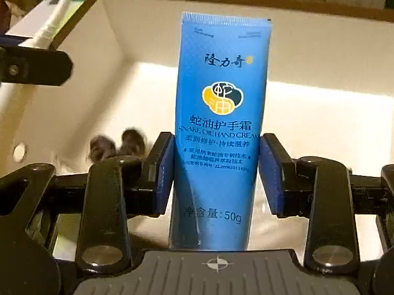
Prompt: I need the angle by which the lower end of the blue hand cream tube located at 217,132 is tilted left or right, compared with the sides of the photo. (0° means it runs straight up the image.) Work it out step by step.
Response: Ends: lower 211,250; upper 222,14
Result: left by 3°

